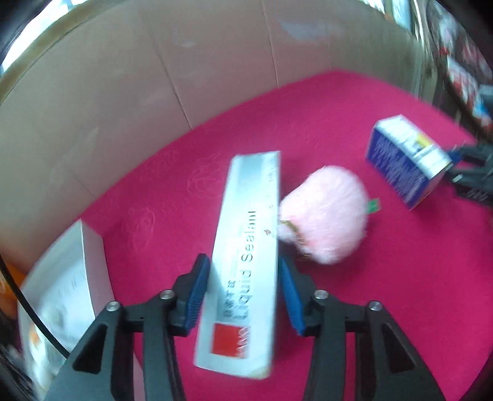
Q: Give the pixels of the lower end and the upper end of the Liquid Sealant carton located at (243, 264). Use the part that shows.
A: (231, 377) and (254, 148)
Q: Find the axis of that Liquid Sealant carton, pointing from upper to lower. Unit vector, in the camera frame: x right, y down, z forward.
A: [-0.09, 0.79, -0.60]
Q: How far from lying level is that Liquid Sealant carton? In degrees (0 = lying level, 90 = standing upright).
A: 2 degrees
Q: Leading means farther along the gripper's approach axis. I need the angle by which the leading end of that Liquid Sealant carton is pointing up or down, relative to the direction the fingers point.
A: 39 degrees up
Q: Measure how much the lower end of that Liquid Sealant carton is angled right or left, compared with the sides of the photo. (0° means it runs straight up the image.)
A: 6 degrees left
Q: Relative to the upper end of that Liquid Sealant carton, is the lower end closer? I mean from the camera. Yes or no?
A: Yes
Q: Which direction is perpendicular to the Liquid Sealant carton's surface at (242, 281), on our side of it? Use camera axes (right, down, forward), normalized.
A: [-0.22, -0.61, -0.76]
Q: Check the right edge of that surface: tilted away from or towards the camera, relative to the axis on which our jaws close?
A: Towards the camera
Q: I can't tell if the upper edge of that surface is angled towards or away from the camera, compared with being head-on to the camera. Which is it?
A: Away from the camera
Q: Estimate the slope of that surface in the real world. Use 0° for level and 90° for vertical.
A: 3 degrees
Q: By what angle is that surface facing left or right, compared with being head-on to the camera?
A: 14 degrees left
